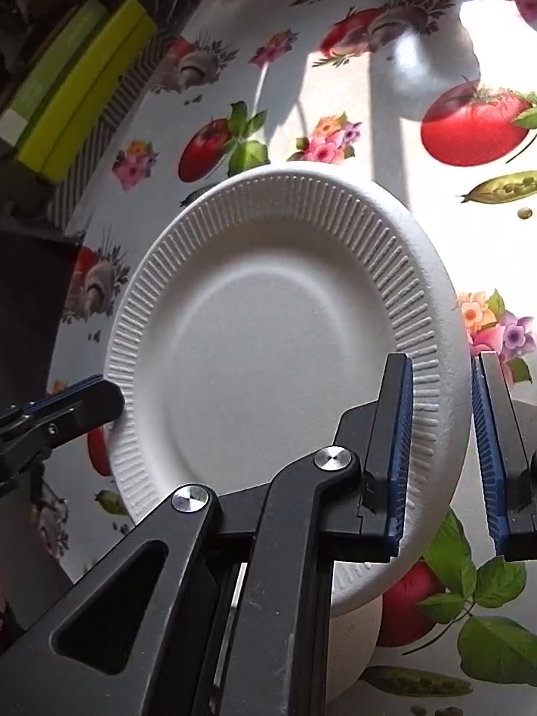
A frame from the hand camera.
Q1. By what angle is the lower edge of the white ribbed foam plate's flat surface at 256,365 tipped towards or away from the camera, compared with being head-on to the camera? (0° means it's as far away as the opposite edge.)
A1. towards by 12 degrees

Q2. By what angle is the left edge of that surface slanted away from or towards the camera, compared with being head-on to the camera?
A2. away by 40 degrees

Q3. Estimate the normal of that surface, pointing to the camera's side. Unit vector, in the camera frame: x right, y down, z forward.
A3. (-0.62, -0.17, -0.77)

